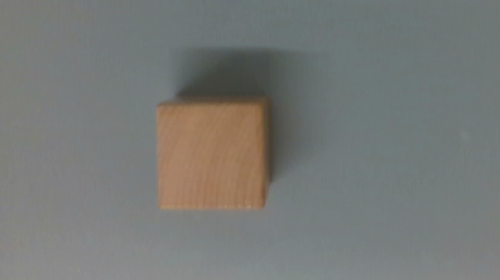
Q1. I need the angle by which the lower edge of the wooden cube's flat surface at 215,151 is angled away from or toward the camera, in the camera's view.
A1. 8° away

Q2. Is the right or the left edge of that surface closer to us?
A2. right

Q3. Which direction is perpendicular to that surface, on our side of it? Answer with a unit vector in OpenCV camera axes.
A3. (-0.11, 0.13, -0.99)

